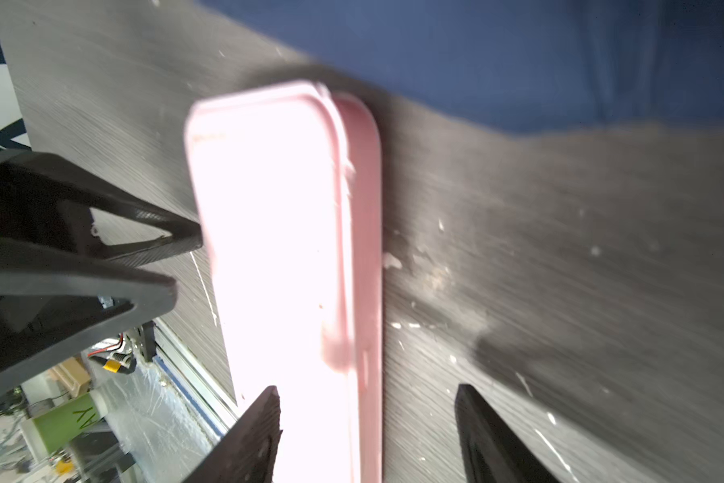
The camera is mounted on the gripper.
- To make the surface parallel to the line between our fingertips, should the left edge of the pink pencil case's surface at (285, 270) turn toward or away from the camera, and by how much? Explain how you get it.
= Normal (right, down, forward): (-0.54, 0.28, -0.79)
Line between the fingertips: (1.00, 0.00, -0.03)
Result: Turn it 31 degrees toward the camera
